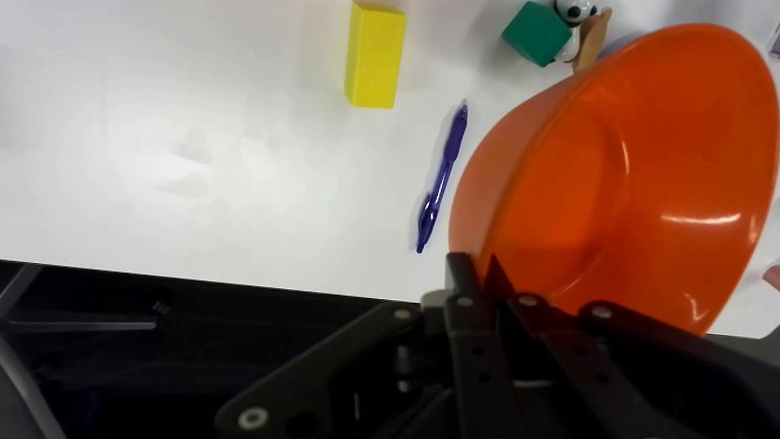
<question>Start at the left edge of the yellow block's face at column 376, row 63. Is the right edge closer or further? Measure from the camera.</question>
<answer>further</answer>
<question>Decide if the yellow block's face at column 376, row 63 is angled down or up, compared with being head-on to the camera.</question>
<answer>down</answer>
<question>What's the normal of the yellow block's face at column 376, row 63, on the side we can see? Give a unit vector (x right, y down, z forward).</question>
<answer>(0.23, 0.63, -0.74)</answer>
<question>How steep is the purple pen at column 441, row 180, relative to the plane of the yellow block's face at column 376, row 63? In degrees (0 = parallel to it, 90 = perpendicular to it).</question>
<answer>5°</answer>
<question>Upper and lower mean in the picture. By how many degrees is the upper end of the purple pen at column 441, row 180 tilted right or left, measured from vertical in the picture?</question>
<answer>right by 19°</answer>
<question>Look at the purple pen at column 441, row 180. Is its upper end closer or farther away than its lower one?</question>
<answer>closer</answer>
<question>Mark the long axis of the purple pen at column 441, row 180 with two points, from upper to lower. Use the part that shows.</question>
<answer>column 466, row 104 and column 416, row 252</answer>
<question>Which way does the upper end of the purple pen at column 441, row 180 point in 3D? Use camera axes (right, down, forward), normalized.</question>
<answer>(0.24, -0.83, -0.51)</answer>
